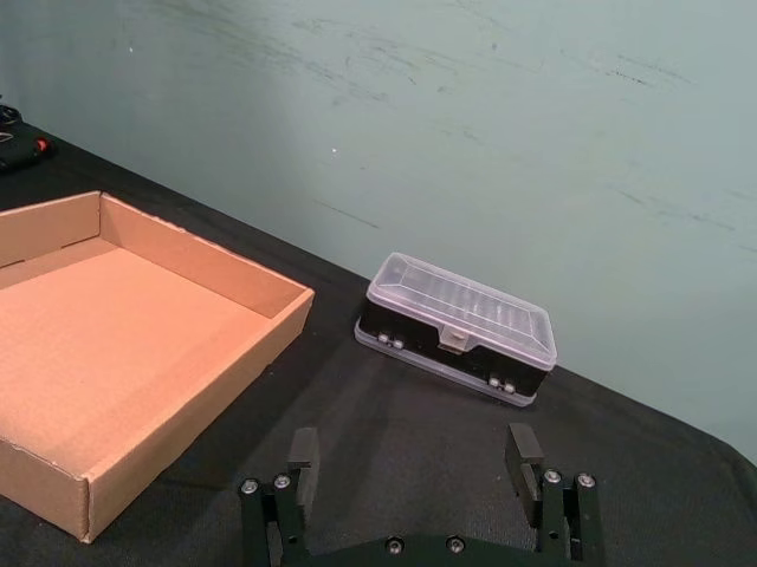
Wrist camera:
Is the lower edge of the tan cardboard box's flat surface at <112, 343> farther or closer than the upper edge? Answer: Closer.
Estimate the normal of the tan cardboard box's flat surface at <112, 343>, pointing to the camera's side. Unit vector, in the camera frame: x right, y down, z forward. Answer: (0.31, -0.84, -0.45)
